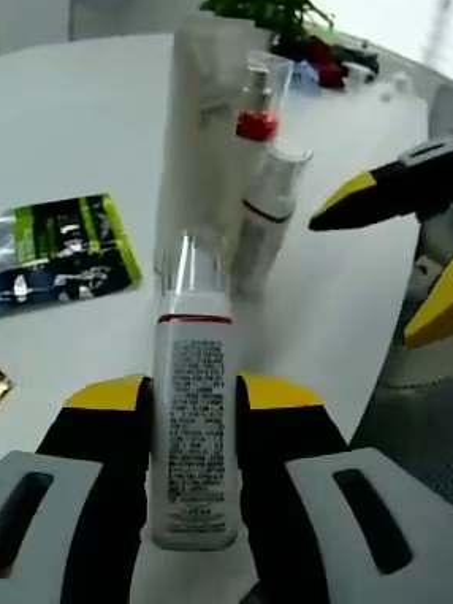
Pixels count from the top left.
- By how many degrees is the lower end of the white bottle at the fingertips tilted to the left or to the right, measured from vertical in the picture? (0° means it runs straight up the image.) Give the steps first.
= Ends: lower (195, 549); upper (191, 232)
Result: 1° right
